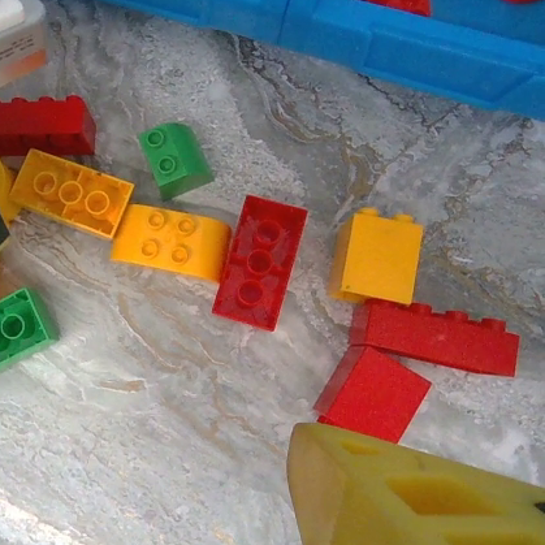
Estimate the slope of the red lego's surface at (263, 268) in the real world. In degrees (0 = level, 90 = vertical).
2 degrees
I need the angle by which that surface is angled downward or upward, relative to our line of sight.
10 degrees upward
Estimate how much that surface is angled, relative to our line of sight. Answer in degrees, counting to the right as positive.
3
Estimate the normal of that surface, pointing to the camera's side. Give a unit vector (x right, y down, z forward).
x=0.08, y=-0.16, z=-0.98
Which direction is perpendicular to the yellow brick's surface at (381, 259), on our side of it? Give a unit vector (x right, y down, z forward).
x=0.11, y=-0.15, z=-0.98
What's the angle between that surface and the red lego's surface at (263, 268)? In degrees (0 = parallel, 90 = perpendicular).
2 degrees
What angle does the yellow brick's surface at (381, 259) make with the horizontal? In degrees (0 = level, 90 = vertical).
1 degree
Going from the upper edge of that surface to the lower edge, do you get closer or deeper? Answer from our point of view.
closer
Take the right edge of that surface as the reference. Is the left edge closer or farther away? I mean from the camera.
closer
